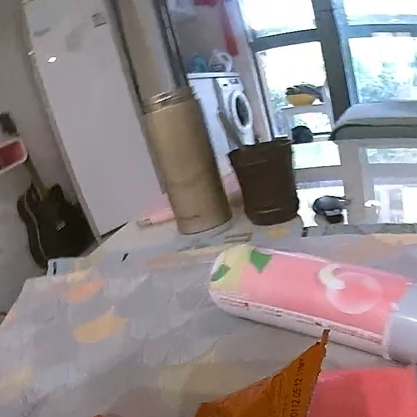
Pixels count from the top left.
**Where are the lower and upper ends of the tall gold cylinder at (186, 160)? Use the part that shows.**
(206, 229) and (167, 91)

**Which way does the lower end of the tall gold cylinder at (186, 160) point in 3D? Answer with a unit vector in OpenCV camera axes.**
x=0.27, y=0.93, z=0.26

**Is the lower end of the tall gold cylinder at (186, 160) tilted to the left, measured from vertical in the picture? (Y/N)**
N

